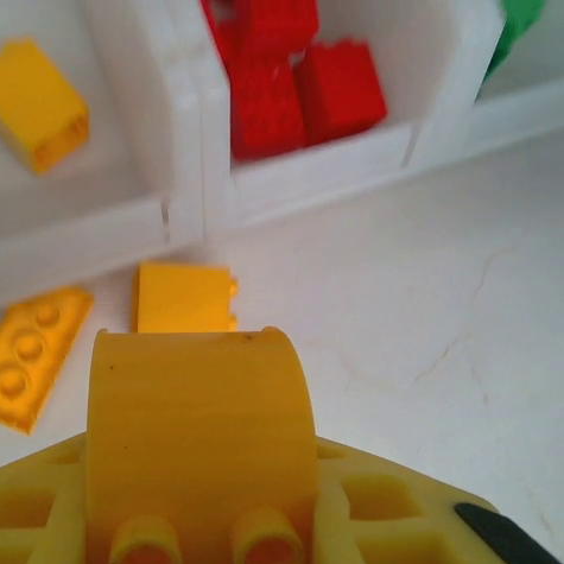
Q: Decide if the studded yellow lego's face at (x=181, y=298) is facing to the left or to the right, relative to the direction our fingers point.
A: To the right
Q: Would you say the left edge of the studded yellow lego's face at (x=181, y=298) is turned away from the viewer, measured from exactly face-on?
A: Nope
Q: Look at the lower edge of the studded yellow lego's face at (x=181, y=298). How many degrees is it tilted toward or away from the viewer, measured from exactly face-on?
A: Toward the viewer by 6°
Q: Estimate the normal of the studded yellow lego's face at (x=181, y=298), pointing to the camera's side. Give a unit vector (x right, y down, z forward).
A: [0.41, -0.13, -0.90]
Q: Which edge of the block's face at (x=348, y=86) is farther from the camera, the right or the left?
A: The right edge
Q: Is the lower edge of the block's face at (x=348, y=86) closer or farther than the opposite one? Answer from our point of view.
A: Closer
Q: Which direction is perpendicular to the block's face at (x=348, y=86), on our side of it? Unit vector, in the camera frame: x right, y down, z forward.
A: [0.30, -0.11, -0.95]
